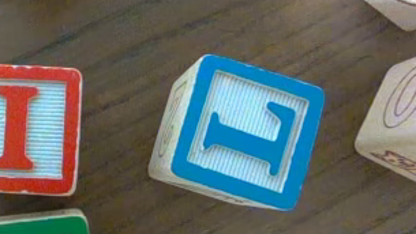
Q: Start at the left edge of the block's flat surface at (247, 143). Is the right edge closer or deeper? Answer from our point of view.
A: deeper
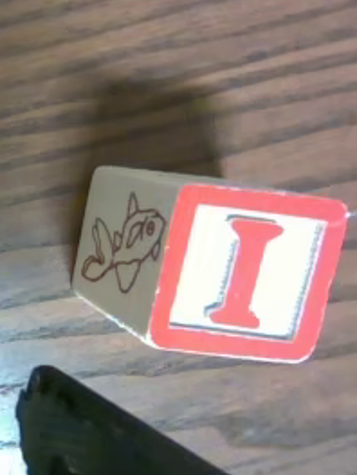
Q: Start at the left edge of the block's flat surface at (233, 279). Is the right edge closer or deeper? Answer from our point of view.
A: deeper
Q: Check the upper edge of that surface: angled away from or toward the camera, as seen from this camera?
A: toward the camera
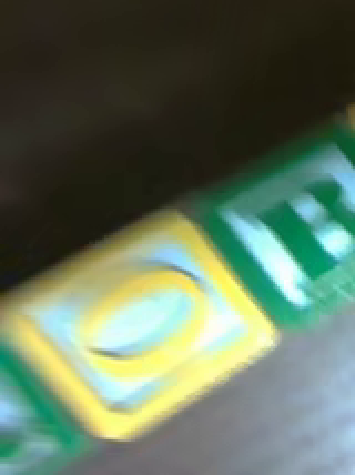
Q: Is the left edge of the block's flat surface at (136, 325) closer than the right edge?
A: no
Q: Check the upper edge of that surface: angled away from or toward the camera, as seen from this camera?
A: toward the camera
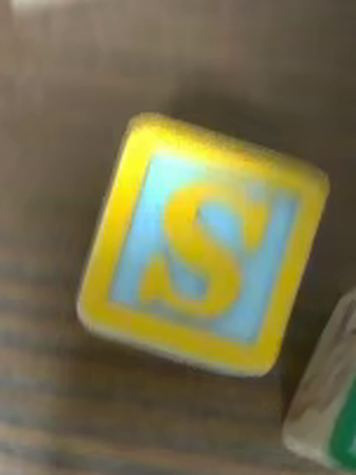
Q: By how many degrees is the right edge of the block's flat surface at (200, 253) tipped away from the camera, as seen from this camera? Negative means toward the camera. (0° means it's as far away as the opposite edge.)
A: 6
